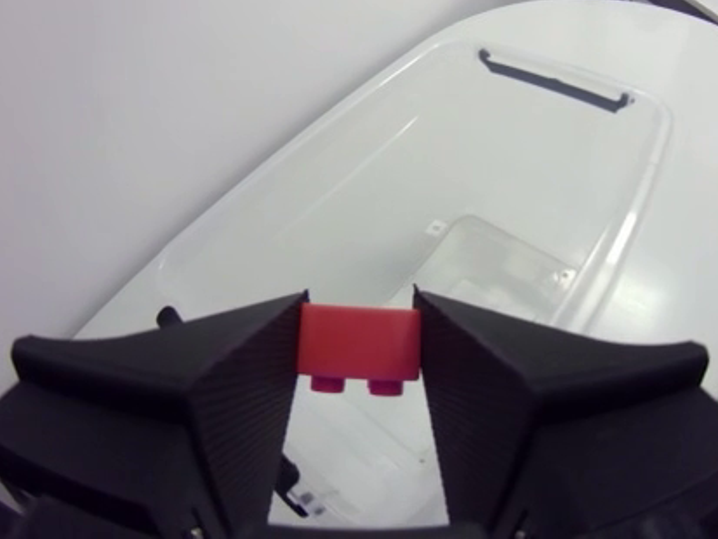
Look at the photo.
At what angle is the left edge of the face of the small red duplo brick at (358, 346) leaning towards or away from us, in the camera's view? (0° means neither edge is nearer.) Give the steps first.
Normal (right, down, forward): x=-0.02, y=-0.10, z=-0.99
Result: away from us by 1 degree
